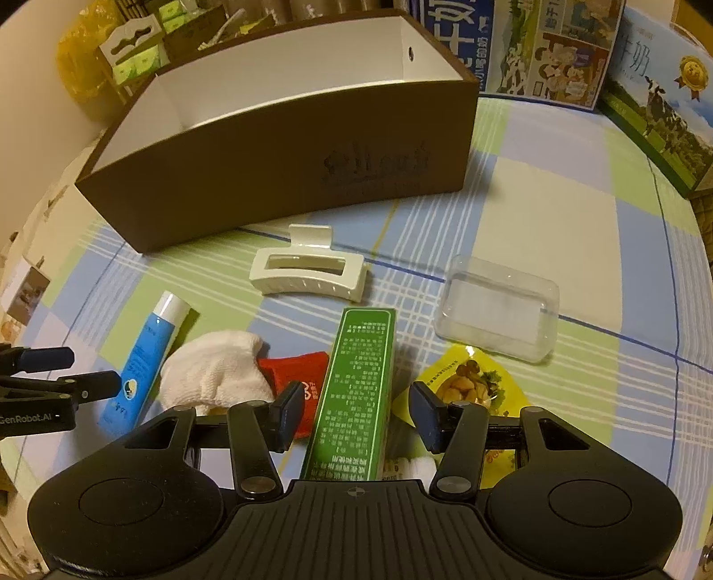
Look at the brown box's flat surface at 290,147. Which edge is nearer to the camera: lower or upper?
upper
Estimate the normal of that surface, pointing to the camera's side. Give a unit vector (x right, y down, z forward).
[0.12, 0.87, -0.47]
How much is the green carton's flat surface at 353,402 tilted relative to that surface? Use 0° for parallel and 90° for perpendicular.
67 degrees
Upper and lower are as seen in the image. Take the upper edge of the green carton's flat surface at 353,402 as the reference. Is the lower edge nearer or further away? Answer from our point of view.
nearer
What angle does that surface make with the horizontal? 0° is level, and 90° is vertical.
23 degrees
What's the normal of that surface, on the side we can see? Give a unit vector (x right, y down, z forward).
[-0.06, -0.78, -0.63]
